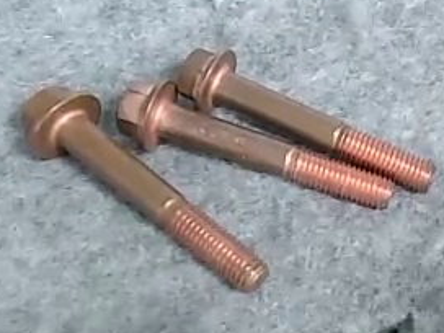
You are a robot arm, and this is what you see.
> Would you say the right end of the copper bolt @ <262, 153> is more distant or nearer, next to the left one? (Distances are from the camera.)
Nearer.
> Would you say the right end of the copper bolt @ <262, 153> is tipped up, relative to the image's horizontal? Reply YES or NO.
NO
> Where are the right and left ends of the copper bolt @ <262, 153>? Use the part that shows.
<391, 197> and <119, 104>
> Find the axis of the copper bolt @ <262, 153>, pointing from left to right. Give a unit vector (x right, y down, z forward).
x=0.92, y=0.31, z=-0.24
